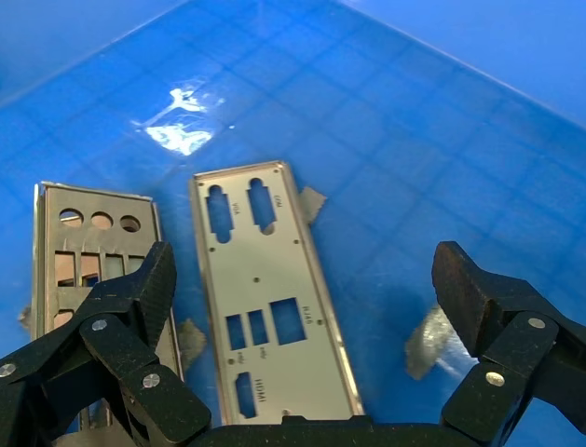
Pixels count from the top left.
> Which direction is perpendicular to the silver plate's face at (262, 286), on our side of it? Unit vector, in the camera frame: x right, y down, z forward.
[0.07, -0.49, -0.87]
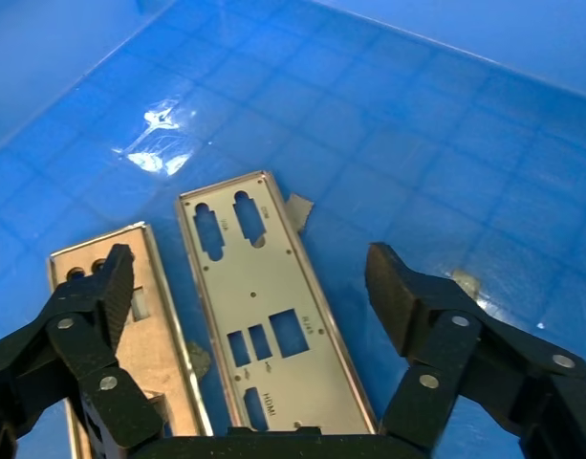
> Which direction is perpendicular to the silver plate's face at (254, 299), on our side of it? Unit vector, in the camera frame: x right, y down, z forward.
[0.05, -0.48, -0.88]
